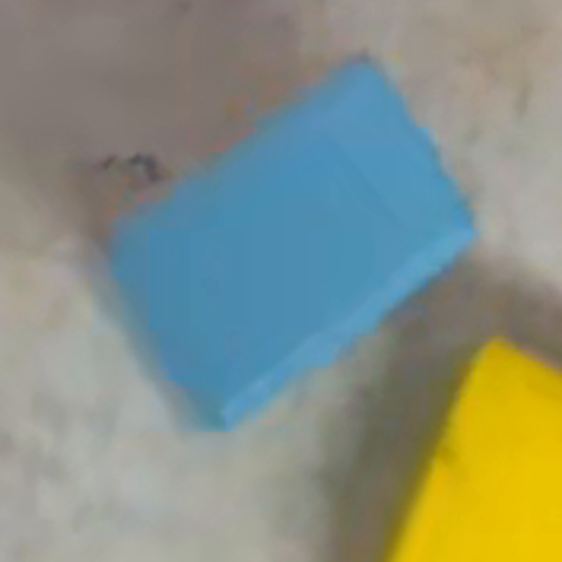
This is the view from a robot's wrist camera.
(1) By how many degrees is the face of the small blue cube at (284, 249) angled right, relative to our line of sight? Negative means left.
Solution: 7
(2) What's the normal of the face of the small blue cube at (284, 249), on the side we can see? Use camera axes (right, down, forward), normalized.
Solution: [0.11, -0.04, -0.99]
